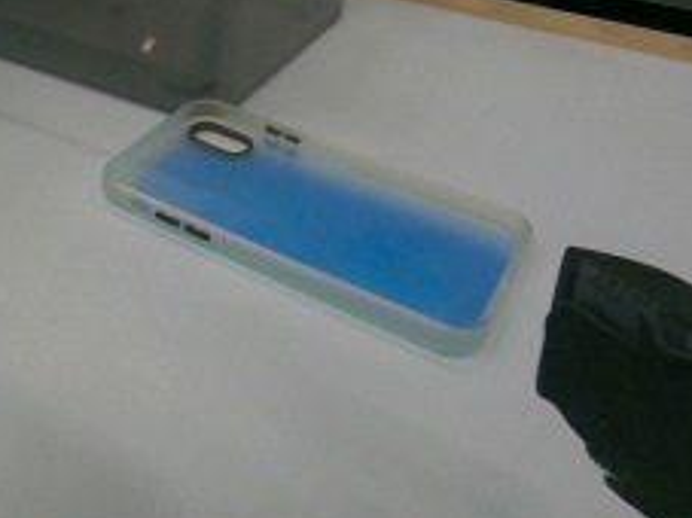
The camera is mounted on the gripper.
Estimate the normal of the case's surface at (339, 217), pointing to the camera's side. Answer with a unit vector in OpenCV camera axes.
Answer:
(0.16, -0.75, -0.65)
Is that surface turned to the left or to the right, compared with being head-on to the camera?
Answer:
right
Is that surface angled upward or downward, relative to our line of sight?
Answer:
up
